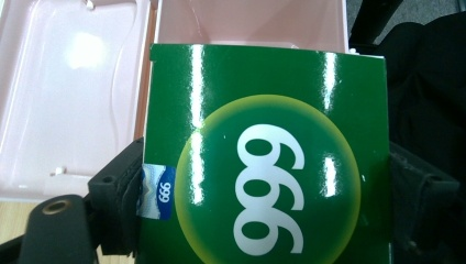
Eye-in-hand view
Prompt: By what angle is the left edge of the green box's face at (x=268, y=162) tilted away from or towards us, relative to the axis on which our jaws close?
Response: 0 degrees

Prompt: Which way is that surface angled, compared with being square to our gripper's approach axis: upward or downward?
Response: Upward

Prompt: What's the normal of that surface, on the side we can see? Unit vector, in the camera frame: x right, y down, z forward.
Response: [0.01, -0.09, -1.00]

